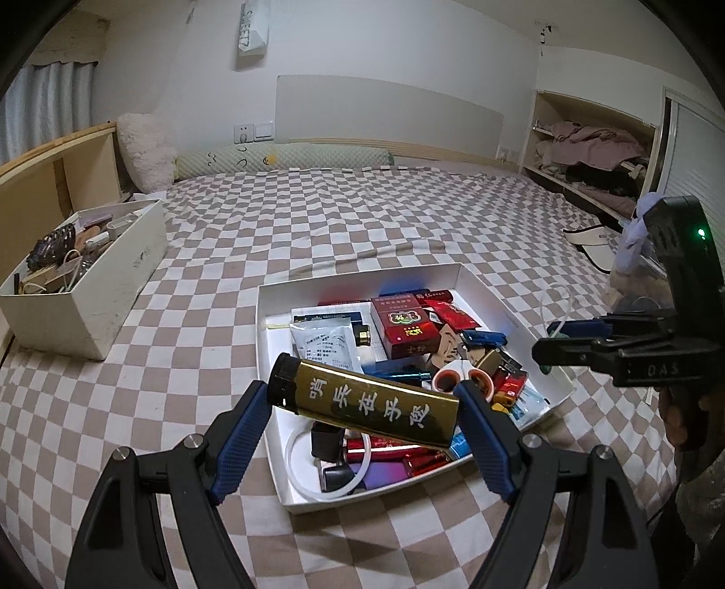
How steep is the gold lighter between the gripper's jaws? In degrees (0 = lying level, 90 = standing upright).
2 degrees
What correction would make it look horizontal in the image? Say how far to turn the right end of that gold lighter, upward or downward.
turn it upward by 15 degrees
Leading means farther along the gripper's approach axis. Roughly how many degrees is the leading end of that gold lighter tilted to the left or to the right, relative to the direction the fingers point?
to the left by 75 degrees
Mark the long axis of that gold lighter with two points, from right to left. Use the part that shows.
(456, 425) and (270, 374)
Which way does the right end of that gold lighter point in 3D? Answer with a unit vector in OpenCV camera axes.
(0.96, 0.21, -0.20)
